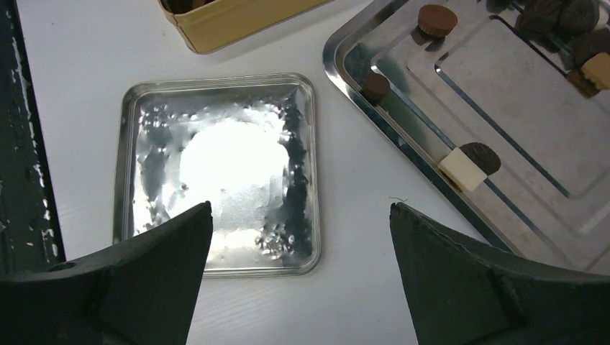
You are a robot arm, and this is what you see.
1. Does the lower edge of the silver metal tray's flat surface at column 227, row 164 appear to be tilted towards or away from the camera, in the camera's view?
Towards
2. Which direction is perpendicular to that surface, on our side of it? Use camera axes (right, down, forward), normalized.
x=-0.04, y=-0.18, z=-0.98
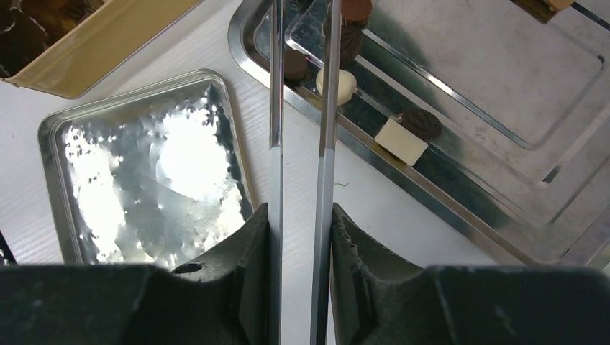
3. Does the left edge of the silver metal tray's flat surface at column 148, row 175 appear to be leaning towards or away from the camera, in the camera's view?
Away
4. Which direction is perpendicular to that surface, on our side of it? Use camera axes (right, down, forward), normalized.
x=-0.12, y=0.00, z=-0.99
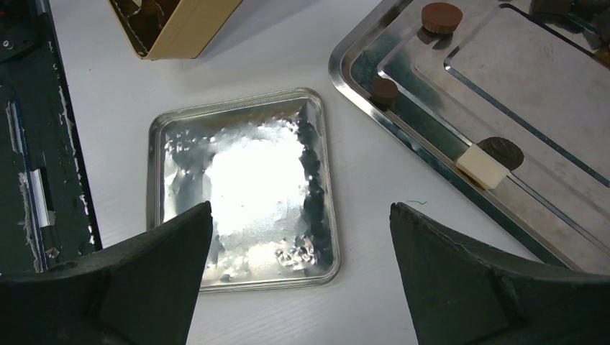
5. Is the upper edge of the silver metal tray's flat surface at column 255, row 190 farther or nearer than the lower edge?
Farther
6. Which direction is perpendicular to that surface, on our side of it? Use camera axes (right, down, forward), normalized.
x=-0.17, y=-0.21, z=-0.96
